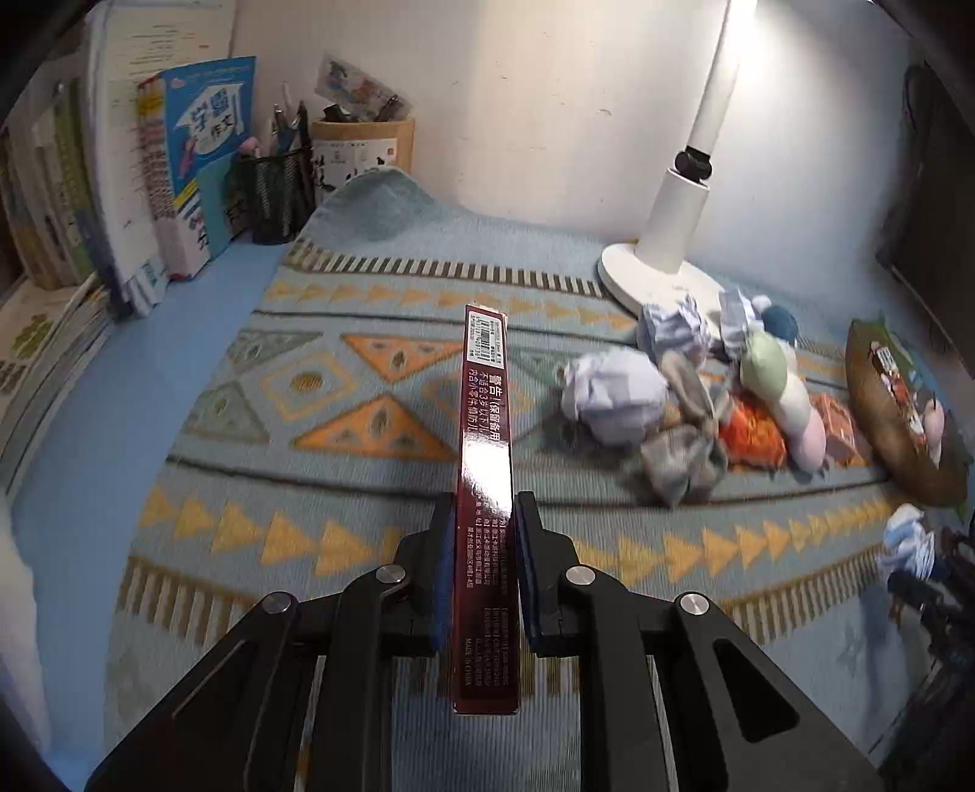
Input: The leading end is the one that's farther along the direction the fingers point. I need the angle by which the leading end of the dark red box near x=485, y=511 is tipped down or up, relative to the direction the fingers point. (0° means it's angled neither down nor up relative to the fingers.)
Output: 34 deg up
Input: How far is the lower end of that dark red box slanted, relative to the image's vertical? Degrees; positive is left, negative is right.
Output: 0
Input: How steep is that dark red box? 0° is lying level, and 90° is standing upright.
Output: 1 deg
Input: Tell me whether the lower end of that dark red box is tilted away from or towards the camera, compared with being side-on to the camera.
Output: Towards
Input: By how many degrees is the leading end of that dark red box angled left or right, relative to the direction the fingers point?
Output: 0 deg
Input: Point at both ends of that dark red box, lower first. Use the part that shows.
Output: x=487, y=714 and x=483, y=305
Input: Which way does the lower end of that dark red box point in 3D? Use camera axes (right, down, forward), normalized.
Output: [0.01, 0.74, -0.68]
